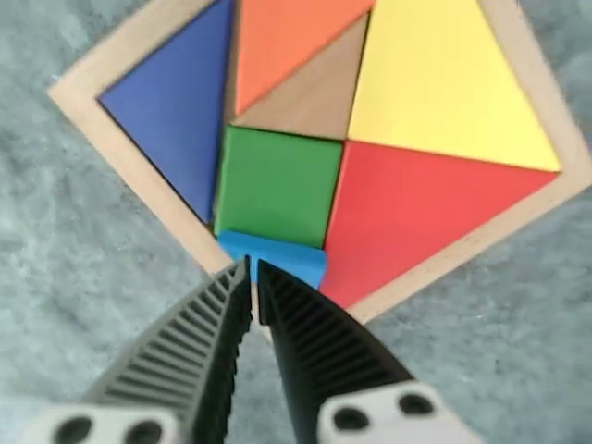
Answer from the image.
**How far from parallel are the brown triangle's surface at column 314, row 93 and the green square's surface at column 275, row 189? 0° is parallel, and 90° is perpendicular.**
1 degree

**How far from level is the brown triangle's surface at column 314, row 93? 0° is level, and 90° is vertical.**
1 degree

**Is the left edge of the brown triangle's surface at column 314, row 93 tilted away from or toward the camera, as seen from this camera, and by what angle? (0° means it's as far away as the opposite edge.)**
toward by 2 degrees

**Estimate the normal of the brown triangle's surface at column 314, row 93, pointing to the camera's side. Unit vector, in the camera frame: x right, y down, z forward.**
x=0.00, y=0.39, z=-0.92

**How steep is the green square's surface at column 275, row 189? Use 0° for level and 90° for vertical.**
1 degree

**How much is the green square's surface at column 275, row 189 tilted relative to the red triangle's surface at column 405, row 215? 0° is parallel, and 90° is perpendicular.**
1 degree

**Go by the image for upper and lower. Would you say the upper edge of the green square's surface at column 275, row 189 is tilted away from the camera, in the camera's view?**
no

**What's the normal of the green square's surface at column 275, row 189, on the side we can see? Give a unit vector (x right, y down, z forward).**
x=0.01, y=0.40, z=-0.92

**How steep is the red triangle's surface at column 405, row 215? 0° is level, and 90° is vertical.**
1 degree

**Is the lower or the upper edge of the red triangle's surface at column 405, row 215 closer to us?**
upper

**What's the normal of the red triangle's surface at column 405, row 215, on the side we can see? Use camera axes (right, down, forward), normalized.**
x=-0.01, y=0.41, z=-0.91

